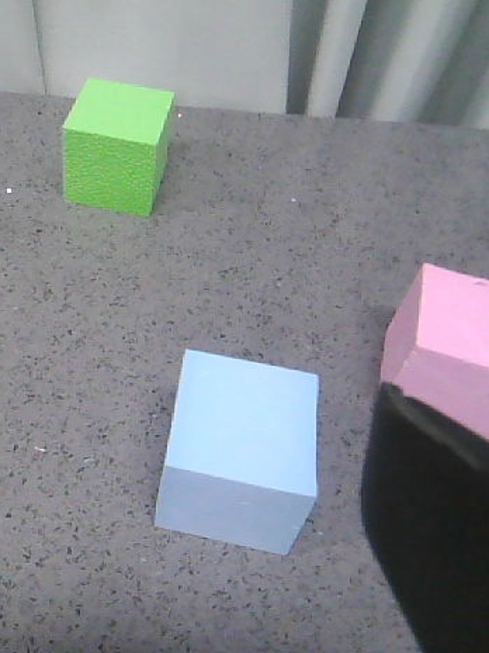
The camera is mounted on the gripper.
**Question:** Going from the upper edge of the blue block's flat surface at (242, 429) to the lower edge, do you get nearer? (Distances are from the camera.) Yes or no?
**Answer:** Yes

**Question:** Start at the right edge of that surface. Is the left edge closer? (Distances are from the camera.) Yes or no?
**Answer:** Yes

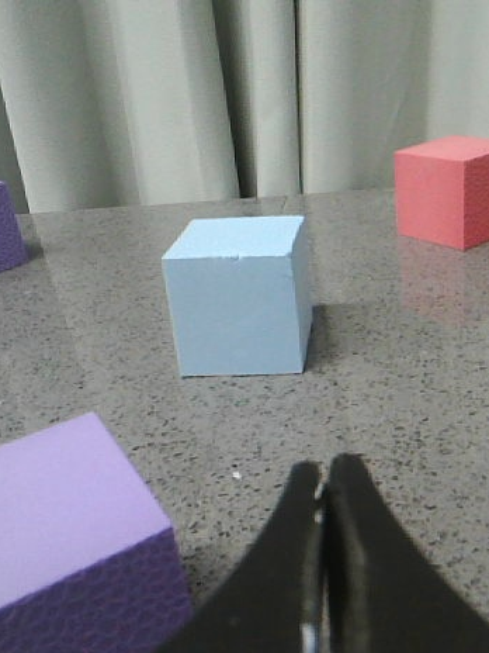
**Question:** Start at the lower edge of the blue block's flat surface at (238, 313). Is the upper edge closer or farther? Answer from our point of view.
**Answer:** Closer

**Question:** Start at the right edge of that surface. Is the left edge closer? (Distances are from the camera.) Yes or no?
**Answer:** No

